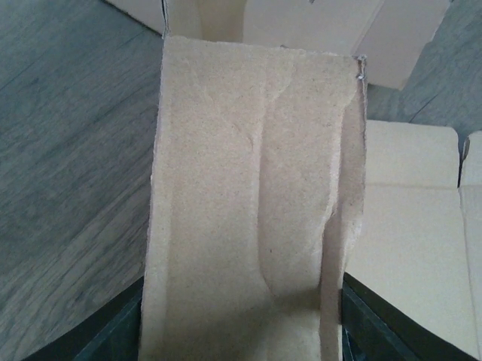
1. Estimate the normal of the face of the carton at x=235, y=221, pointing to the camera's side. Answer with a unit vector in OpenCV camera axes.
(0.12, -0.09, -0.99)
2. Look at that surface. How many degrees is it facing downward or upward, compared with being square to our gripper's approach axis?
up by 29°
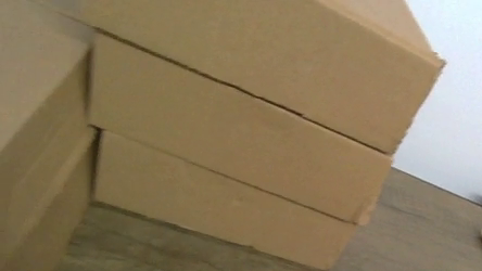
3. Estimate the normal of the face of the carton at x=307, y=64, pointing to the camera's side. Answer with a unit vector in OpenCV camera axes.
(-0.17, 0.50, -0.85)
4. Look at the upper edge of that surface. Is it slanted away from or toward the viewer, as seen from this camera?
toward
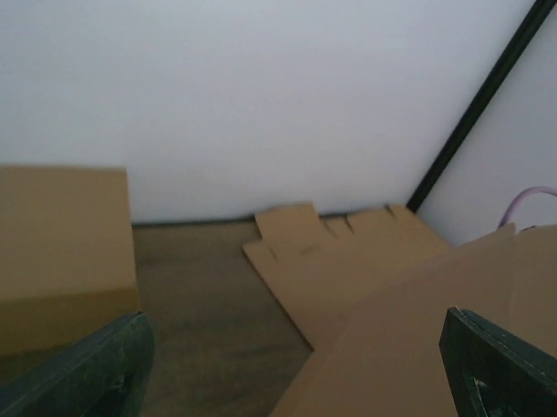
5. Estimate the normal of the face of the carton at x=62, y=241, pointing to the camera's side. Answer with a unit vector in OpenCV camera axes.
(0.28, -0.75, -0.60)
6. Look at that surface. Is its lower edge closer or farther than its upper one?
closer
